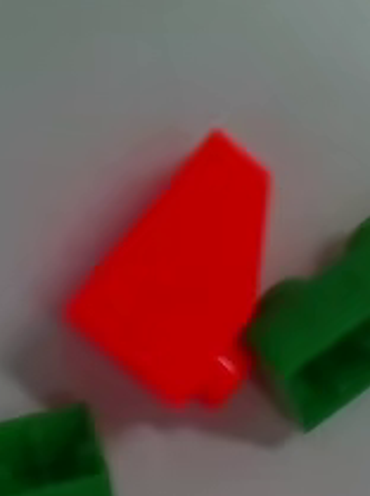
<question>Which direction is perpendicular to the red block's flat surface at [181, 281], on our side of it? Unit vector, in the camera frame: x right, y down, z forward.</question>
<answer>[0.15, -0.08, -0.99]</answer>
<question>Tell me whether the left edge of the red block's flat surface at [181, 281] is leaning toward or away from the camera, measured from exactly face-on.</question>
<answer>Toward the camera</answer>
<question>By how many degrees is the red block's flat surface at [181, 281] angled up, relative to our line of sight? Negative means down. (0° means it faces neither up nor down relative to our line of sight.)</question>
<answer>3</answer>
